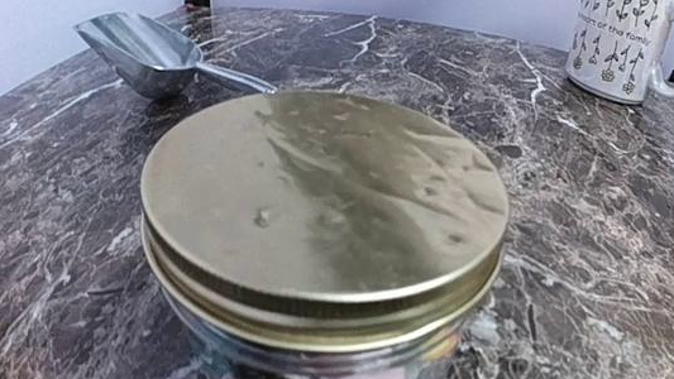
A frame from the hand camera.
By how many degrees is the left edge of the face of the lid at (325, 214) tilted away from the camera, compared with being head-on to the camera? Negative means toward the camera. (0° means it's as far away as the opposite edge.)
-5
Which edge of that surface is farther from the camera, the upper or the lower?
Upper.
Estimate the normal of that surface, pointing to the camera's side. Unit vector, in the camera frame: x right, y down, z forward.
x=0.07, y=-0.82, z=-0.57
